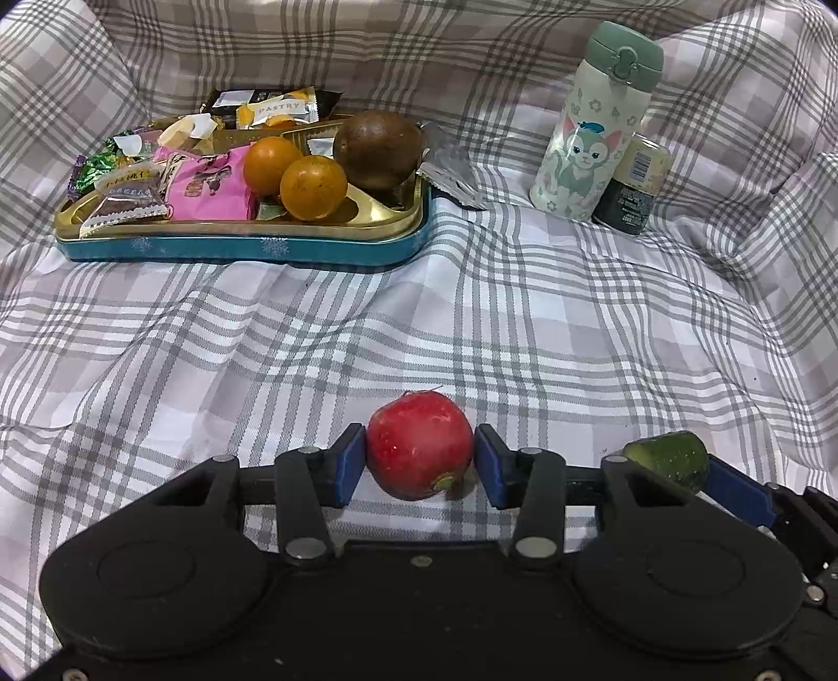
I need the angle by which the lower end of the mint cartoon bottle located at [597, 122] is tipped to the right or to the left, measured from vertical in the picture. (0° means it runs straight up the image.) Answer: 23° to the left
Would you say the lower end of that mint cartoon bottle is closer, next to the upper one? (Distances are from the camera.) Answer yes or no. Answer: No
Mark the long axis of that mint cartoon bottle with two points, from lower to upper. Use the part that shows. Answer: [554, 216] and [634, 30]
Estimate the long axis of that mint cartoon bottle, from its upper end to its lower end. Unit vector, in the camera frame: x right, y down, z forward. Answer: x=-0.12, y=0.53, z=0.84
